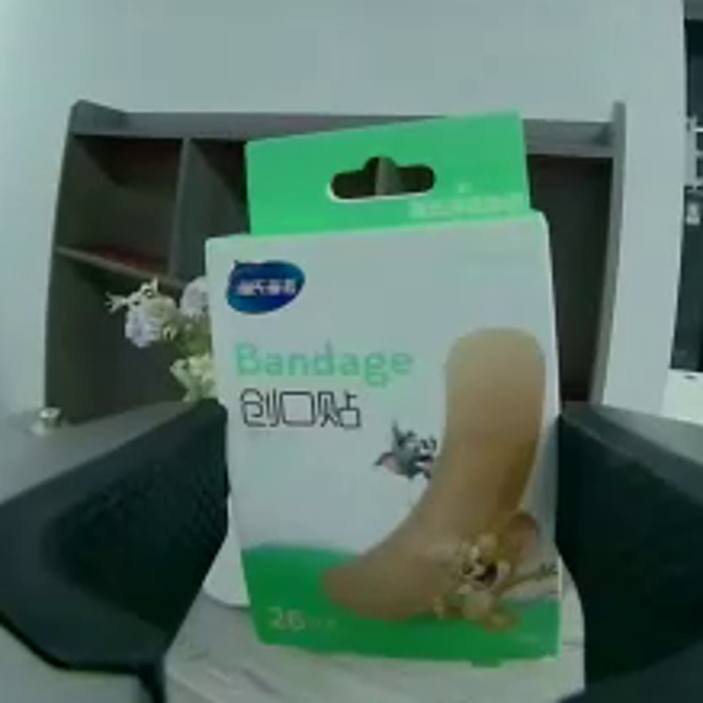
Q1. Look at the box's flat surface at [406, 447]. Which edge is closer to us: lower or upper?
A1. upper

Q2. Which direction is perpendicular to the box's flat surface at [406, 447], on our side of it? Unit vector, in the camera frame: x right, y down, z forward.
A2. x=-0.21, y=0.25, z=-0.94

